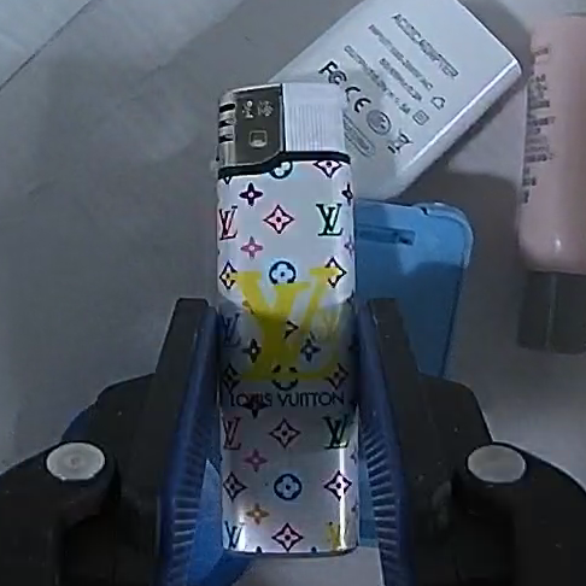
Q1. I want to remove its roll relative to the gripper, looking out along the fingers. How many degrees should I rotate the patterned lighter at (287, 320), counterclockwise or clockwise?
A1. Turn it clockwise by 2 degrees

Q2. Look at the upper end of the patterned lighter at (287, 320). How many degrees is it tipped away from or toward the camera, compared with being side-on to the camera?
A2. 0 degrees

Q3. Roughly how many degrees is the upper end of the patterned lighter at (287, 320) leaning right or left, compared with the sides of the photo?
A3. Left by 1 degree

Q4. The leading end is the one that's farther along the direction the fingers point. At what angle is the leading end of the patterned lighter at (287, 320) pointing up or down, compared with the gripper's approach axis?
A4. Up by 61 degrees

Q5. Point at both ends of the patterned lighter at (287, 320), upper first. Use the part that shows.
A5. (281, 82) and (293, 555)

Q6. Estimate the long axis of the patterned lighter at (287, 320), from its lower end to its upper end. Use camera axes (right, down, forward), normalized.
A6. x=-0.03, y=-1.00, z=0.03

